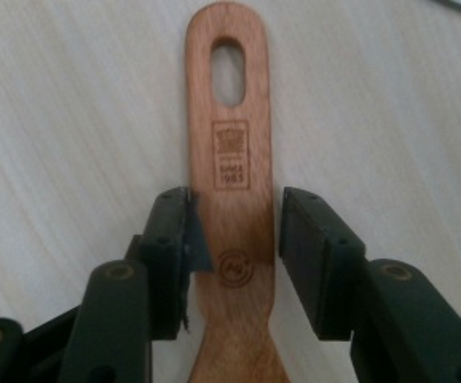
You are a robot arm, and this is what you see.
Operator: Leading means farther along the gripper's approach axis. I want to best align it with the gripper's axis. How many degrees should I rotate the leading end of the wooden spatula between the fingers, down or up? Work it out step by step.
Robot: Ends: upper (226, 2); lower (238, 382)
Axis, lower to upper (right, down, forward): x=-0.03, y=-1.00, z=-0.02
Fingers: x=-0.08, y=-0.31, z=0.95
Result: Turn it 73 degrees down
